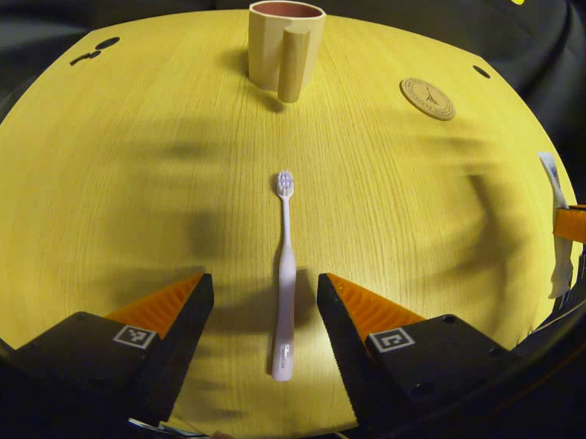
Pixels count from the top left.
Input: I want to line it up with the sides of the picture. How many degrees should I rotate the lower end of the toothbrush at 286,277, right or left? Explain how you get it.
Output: Ends: lower 282,381; upper 285,170
Result: turn it right by 1°
